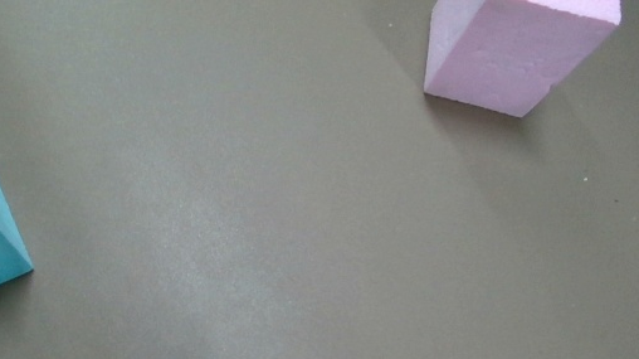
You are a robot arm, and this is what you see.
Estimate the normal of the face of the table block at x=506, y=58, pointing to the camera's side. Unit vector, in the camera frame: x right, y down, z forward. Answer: x=-0.14, y=0.80, z=-0.58
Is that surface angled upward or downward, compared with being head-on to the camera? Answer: down
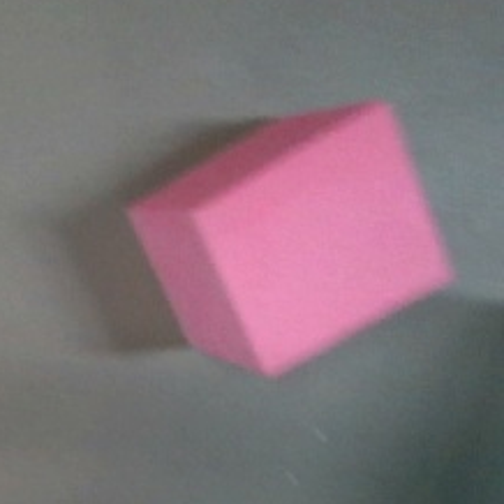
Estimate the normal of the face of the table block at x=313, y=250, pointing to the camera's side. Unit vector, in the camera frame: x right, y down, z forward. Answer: x=0.43, y=0.07, z=-0.90
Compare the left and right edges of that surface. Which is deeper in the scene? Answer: right
